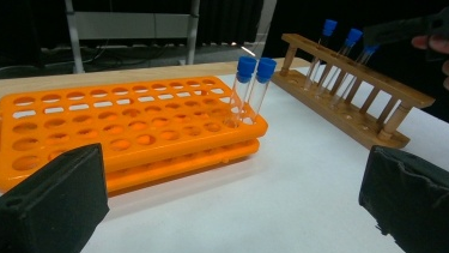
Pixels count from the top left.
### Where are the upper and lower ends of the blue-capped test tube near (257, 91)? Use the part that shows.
(269, 58) and (246, 123)

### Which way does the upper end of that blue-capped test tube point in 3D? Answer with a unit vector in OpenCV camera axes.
(0.22, -0.77, -0.60)

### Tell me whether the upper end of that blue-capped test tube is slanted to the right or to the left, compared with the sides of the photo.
Right.

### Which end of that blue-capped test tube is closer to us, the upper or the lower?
The upper end.

